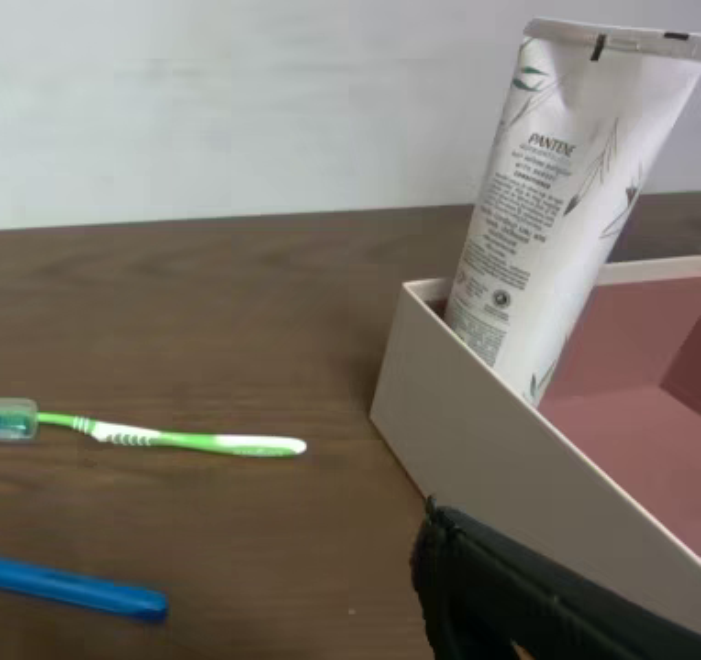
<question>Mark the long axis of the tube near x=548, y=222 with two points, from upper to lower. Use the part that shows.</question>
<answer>x=630, y=20 and x=483, y=388</answer>
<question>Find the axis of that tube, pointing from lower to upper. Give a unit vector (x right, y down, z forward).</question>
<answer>(0.22, -0.89, -0.41)</answer>
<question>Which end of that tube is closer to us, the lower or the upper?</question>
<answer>the upper end</answer>
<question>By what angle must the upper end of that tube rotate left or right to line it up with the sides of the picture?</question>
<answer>turn it 22 degrees left</answer>
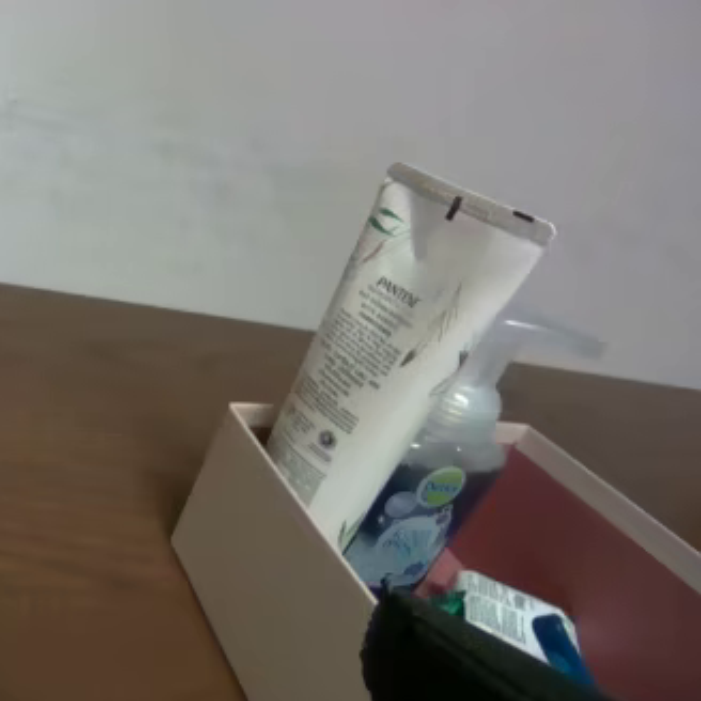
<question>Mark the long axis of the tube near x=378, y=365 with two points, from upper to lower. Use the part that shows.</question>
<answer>x=479, y=189 and x=288, y=521</answer>
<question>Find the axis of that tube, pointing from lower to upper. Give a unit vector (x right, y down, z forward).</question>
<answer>(0.44, -0.88, -0.20)</answer>
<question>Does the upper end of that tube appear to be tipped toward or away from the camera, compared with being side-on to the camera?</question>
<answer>toward the camera</answer>
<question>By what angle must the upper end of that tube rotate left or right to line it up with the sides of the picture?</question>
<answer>turn it 30 degrees left</answer>
